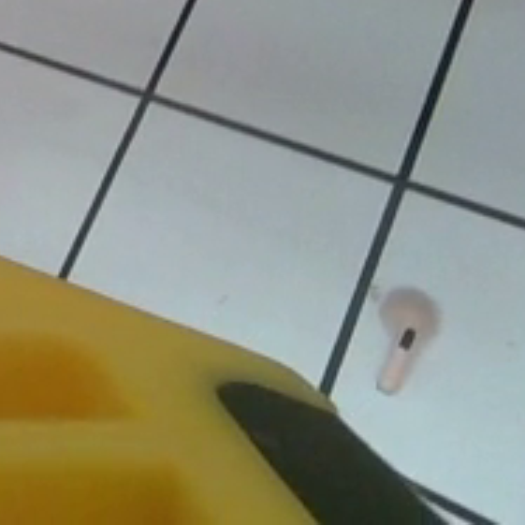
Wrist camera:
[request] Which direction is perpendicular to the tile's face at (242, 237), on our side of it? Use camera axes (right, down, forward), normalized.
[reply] x=-0.12, y=-0.32, z=-0.94
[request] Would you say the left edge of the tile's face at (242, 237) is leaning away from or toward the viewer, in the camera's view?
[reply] away
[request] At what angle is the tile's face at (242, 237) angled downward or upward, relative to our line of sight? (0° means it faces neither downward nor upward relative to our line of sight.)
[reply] up by 20 degrees
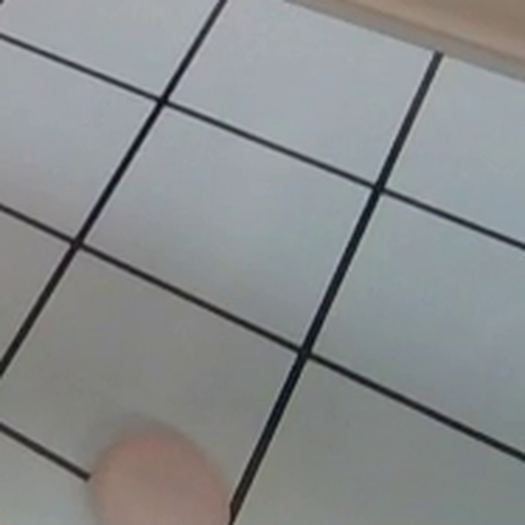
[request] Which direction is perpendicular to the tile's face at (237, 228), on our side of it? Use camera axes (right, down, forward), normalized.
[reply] x=0.28, y=-0.53, z=-0.80
